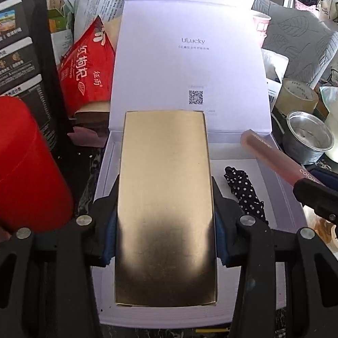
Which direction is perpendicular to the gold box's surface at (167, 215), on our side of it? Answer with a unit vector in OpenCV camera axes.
[0.03, -0.33, -0.94]
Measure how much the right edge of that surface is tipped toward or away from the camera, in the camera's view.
1° away from the camera
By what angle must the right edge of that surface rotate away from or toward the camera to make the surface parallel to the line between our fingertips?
Turn it 1° away from the camera
